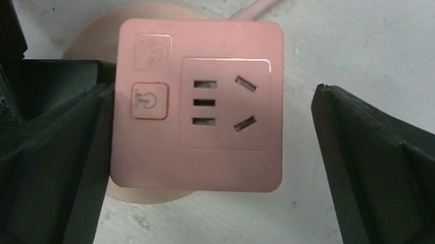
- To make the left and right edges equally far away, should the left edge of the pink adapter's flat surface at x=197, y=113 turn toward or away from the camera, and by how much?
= turn it 5° toward the camera
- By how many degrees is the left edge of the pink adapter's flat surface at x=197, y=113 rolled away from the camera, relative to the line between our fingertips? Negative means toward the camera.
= 1
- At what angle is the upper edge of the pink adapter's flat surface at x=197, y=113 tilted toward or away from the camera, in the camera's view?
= 3° toward
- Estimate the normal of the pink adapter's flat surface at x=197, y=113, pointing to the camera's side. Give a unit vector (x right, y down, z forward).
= x=-0.04, y=0.08, z=-1.00
